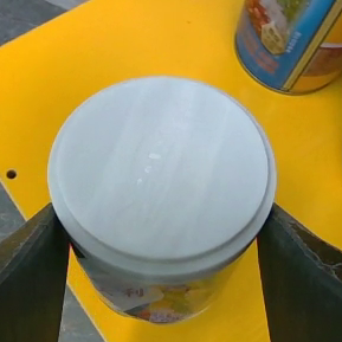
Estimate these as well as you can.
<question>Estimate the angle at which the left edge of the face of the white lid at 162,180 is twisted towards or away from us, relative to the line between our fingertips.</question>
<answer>Towards us by 1°</answer>
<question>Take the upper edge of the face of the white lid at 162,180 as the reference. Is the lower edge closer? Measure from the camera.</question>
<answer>Yes</answer>
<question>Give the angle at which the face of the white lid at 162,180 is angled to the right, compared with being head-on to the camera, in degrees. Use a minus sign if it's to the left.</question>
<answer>0</answer>
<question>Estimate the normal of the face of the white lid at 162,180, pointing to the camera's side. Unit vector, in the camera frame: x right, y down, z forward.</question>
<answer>[0.02, -0.29, -0.96]</answer>
